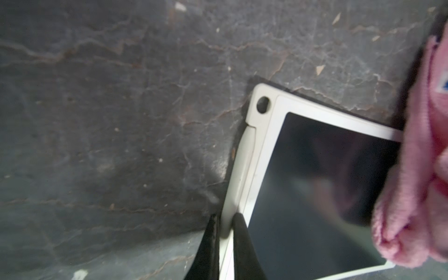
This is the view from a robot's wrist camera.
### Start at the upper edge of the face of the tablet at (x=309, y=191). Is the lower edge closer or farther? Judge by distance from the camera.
farther

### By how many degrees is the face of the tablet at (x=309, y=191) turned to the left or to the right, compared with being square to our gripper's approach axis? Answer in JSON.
{"direction": "right", "degrees": 15}

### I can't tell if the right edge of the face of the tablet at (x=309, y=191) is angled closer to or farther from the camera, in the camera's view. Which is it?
farther

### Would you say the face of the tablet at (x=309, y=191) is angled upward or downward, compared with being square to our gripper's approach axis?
up

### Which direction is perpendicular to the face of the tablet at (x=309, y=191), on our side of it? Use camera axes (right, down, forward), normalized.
x=0.25, y=0.30, z=-0.92

